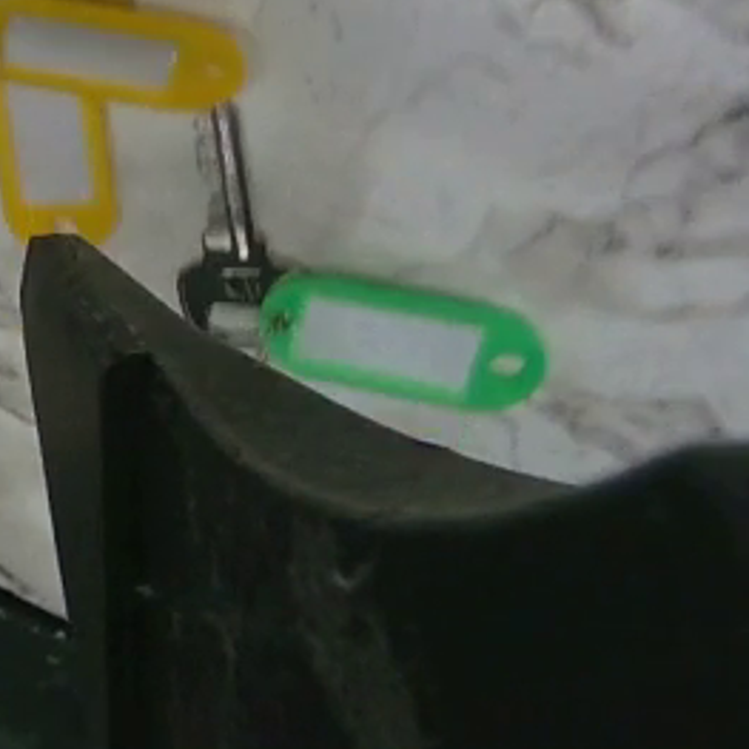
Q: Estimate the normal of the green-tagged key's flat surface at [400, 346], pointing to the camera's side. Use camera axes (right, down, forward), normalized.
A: (0.00, 0.59, -0.81)
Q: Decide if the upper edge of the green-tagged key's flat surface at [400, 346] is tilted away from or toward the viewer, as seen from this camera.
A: toward the viewer
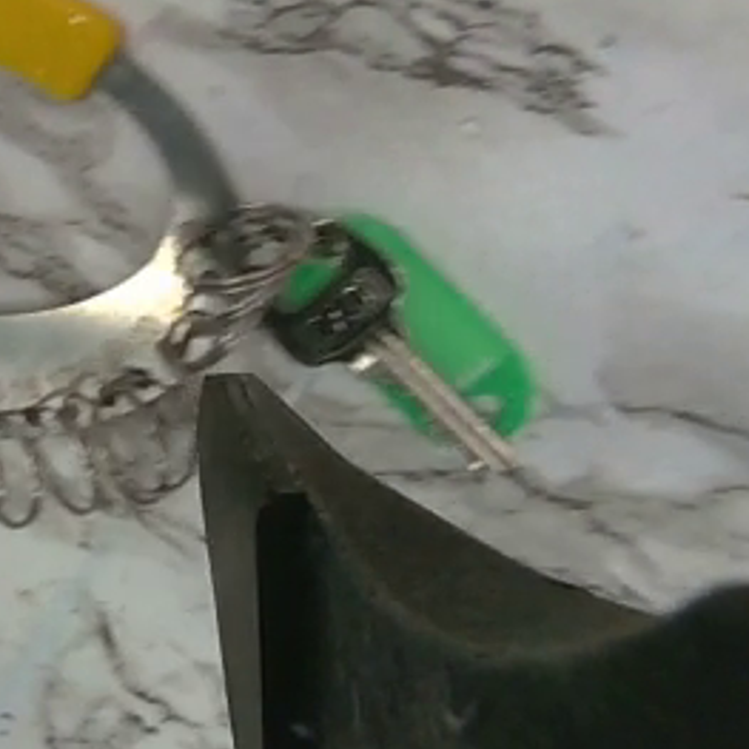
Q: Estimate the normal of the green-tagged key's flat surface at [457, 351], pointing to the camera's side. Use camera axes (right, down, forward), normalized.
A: (0.01, 0.34, -0.94)
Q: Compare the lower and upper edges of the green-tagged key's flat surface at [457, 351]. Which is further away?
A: the lower edge
